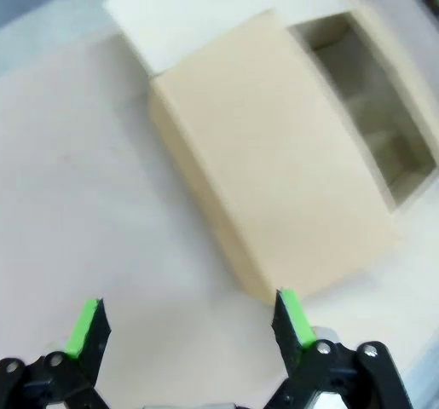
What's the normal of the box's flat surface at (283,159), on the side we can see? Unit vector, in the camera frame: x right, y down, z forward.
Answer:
(-0.19, 0.09, -0.98)
